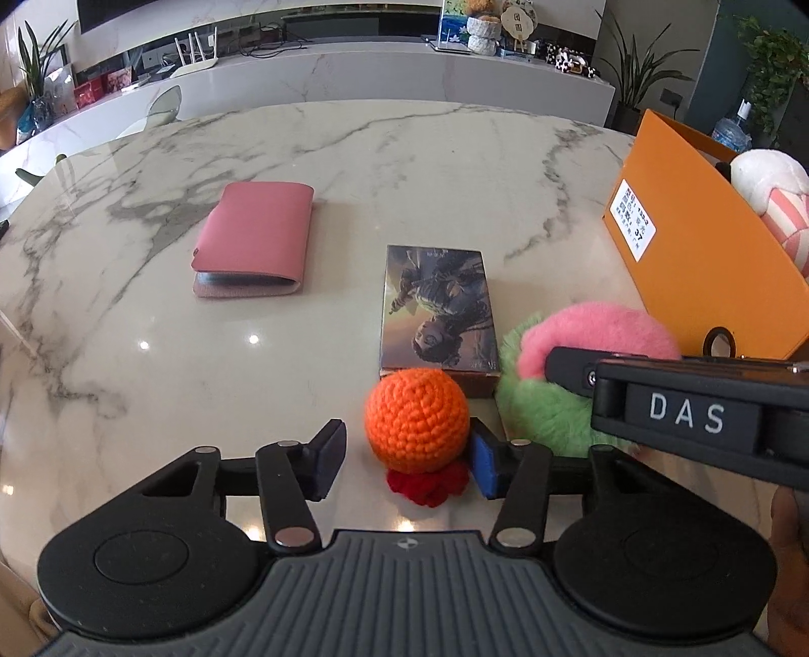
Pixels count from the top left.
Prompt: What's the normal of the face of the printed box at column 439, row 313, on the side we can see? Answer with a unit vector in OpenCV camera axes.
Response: (0.06, -0.61, -0.79)

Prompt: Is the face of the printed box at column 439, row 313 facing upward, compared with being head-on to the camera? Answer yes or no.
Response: yes

